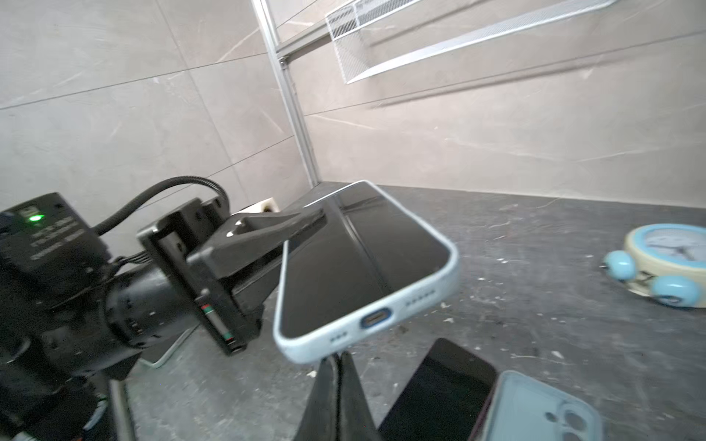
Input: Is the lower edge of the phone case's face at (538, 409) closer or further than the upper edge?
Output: Closer.
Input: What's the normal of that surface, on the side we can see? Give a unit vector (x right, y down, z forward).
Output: (-0.27, -0.84, -0.47)
